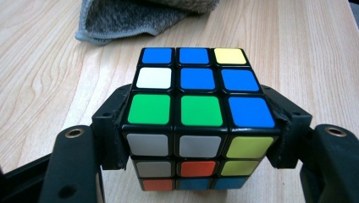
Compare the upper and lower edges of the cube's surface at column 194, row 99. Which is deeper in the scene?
The upper edge.

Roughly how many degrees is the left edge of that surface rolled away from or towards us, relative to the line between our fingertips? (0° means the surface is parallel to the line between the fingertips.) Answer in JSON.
{"direction": "towards", "degrees": 1}

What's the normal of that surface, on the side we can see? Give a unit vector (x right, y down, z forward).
[0.01, -0.63, -0.77]

